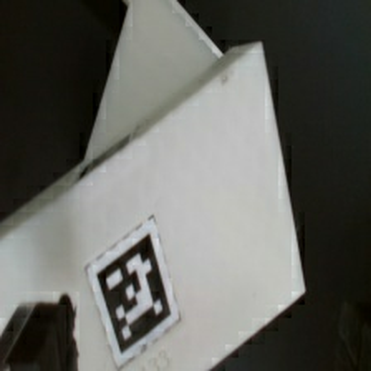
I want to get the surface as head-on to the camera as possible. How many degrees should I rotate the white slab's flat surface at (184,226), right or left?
turn it 9° left

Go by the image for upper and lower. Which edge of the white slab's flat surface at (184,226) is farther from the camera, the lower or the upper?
lower

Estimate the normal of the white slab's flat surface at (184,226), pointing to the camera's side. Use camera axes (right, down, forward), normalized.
(0.15, 0.22, -0.96)

